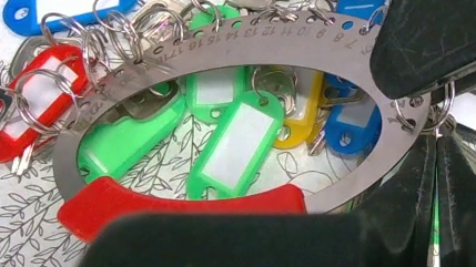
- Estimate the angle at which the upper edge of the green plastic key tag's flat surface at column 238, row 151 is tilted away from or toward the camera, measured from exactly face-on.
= away from the camera by 4°
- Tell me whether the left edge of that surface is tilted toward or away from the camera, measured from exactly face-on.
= away from the camera
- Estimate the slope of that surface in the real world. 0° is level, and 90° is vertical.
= 7°
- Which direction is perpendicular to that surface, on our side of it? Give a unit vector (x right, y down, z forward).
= x=-0.26, y=-0.11, z=-0.96
